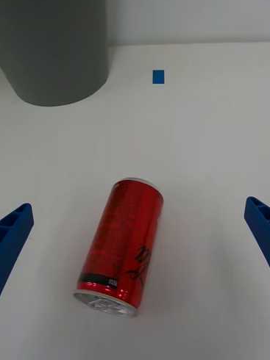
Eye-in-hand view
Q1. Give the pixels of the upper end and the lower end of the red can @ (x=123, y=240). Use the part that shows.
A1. (x=140, y=179) and (x=103, y=311)

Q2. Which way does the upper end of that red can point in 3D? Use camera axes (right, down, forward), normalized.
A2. x=0.24, y=-0.82, z=0.53

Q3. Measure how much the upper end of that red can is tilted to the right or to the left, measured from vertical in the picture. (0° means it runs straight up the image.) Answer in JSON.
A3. {"direction": "right", "degrees": 16}

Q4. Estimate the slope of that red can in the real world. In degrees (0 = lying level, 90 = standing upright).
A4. 0 deg

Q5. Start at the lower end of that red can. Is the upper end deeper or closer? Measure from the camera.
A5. deeper

